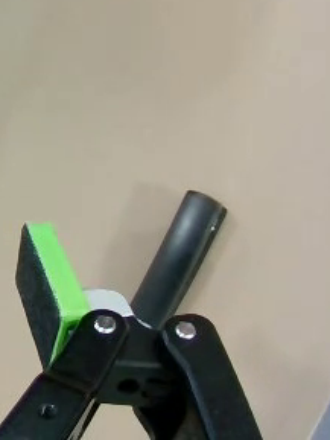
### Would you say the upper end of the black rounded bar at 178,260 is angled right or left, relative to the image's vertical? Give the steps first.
Ends: upper 210,197; lower 142,321
Result: right

